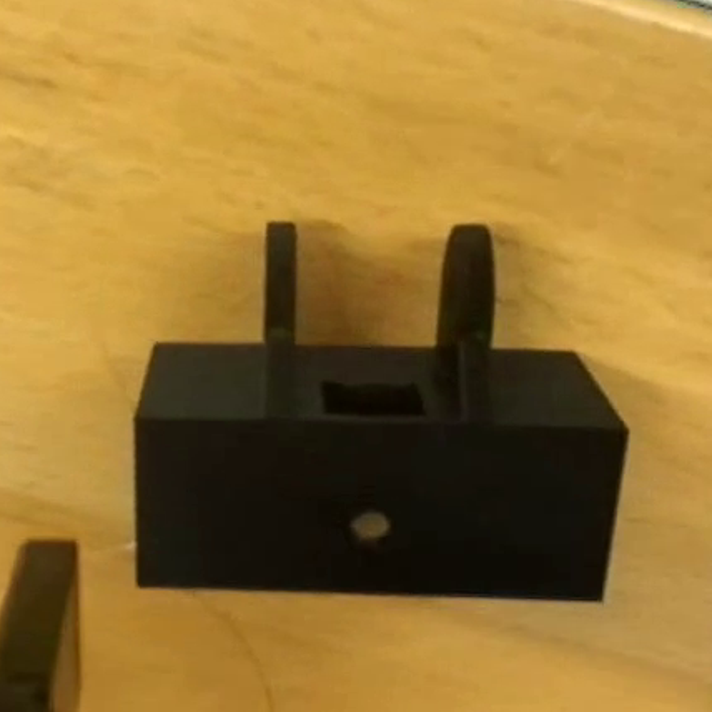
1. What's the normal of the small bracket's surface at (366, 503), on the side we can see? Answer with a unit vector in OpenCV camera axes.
(0.08, 0.32, -0.94)
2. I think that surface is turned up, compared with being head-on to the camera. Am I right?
no
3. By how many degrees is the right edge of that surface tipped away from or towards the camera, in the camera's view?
6 degrees away from the camera
